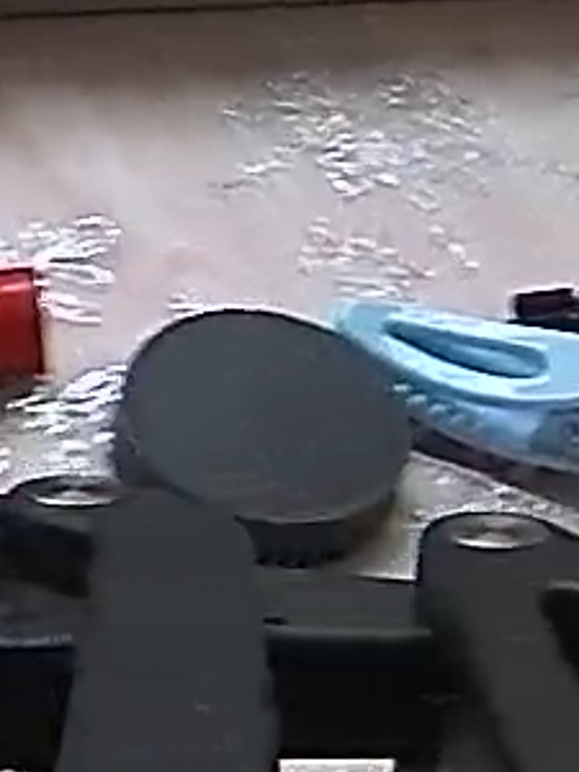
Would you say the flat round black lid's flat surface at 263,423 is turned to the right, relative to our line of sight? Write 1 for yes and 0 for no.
1
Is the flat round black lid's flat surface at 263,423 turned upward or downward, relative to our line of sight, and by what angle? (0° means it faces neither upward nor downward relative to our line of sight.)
up by 45 deg
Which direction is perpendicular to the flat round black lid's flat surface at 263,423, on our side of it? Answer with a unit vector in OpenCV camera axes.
x=0.25, y=-0.70, z=-0.67
